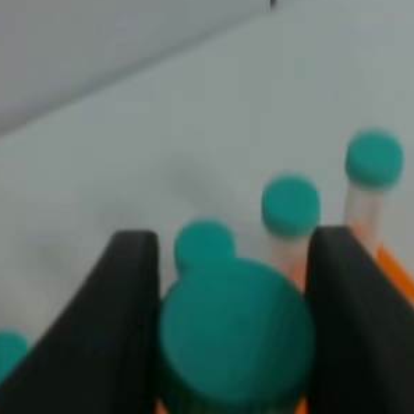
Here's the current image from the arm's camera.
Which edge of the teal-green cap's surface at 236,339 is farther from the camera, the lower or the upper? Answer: upper
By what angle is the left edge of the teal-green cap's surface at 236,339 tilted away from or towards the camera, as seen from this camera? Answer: towards by 8°
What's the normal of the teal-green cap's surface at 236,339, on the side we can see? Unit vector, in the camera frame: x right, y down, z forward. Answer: (0.09, -0.66, -0.75)
